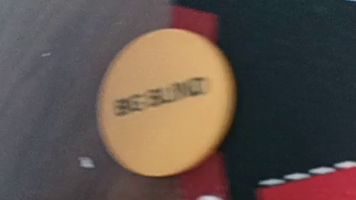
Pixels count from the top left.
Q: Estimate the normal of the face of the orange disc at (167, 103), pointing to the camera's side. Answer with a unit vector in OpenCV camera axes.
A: [-0.43, -0.17, -0.89]
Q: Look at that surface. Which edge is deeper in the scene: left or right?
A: The left edge
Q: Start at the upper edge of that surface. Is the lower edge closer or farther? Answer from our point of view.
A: Closer
